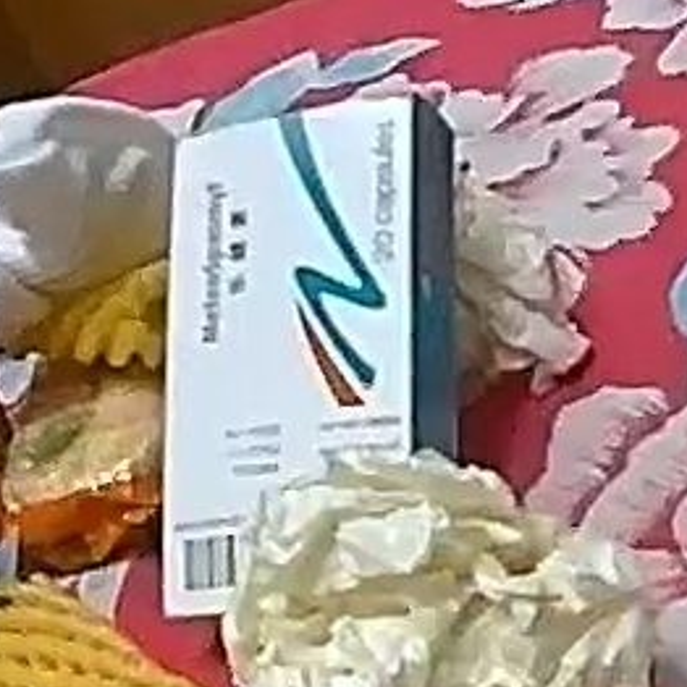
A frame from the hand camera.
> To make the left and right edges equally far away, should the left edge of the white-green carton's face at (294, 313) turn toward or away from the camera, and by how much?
Turn it 29 degrees toward the camera.
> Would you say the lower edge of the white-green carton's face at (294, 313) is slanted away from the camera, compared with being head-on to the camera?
No.
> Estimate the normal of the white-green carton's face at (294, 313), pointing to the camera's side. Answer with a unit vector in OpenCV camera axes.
(-0.45, -0.23, -0.86)
